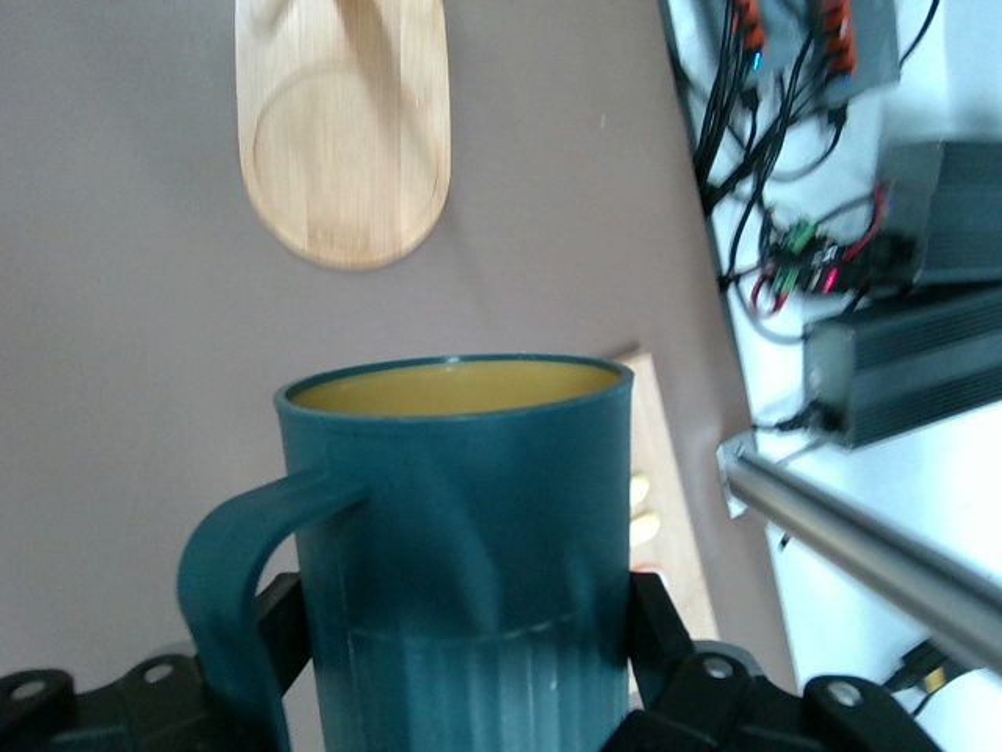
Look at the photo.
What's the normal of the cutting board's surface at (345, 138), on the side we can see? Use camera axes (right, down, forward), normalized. [0.28, 0.25, -0.93]
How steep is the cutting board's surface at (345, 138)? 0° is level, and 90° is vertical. 1°
